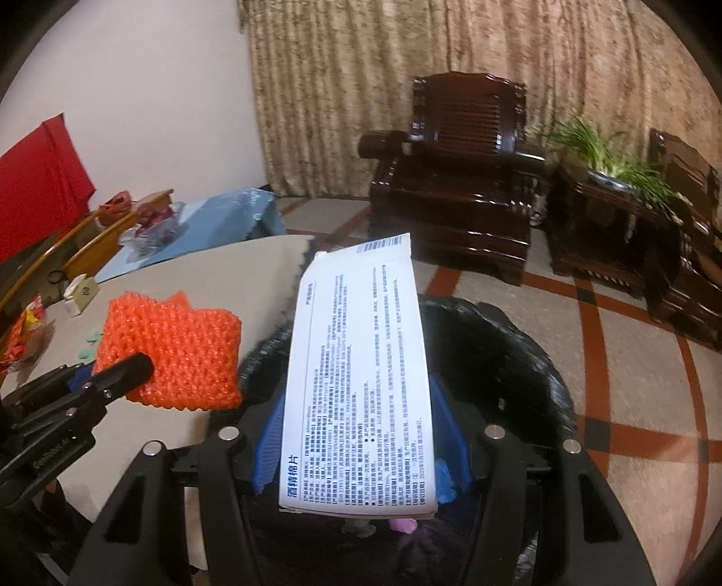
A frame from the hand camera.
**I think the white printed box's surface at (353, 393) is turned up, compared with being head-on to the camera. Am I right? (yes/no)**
Yes.

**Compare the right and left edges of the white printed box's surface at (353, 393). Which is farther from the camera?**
Left.

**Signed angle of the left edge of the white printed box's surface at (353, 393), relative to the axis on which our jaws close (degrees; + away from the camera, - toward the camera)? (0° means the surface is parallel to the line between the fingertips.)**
14

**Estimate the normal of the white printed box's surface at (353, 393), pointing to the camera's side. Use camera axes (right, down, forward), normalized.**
(-0.24, -0.56, -0.79)

